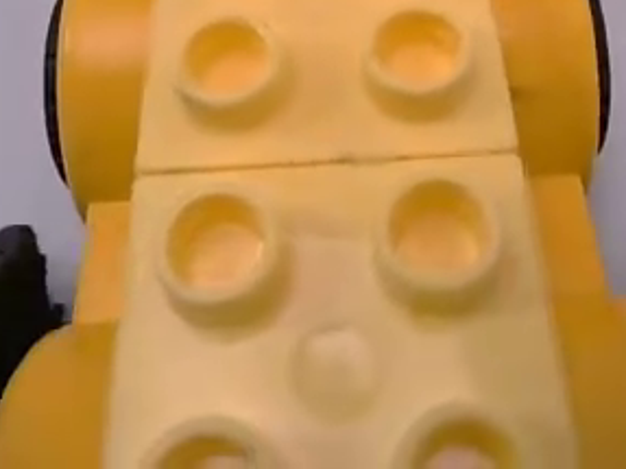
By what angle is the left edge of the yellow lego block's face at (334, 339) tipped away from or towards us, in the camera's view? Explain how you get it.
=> Normal (right, down, forward): (-0.08, -0.33, -0.94)
Result: 3 deg away
